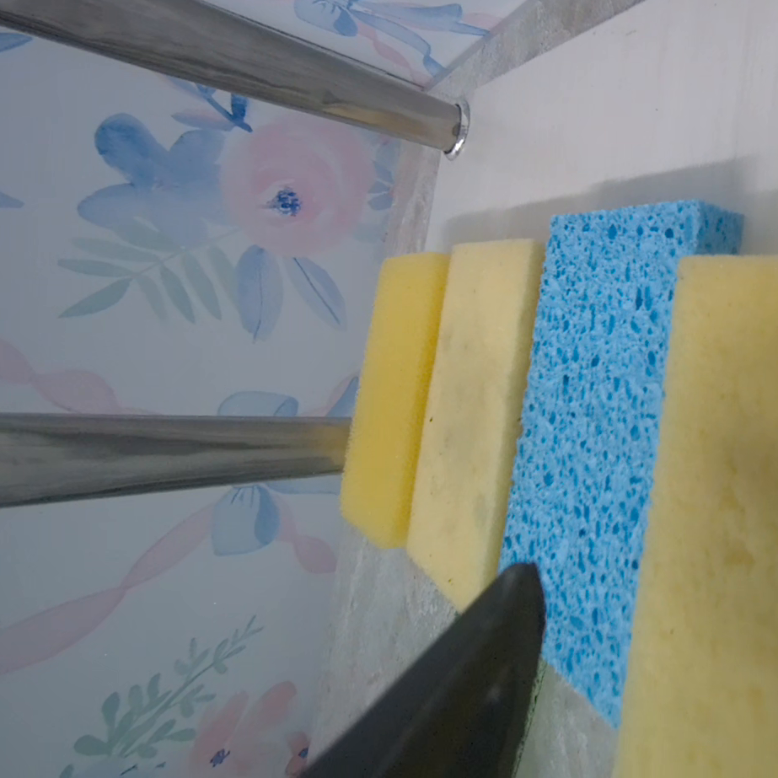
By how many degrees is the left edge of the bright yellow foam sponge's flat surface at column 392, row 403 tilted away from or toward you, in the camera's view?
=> Away from me by 70 deg.
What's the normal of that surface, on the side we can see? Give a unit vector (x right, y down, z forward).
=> x=-0.94, y=-0.07, z=-0.34
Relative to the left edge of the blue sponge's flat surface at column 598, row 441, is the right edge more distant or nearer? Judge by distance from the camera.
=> Nearer.
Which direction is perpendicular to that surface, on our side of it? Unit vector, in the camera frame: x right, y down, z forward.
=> x=-0.96, y=-0.07, z=-0.28
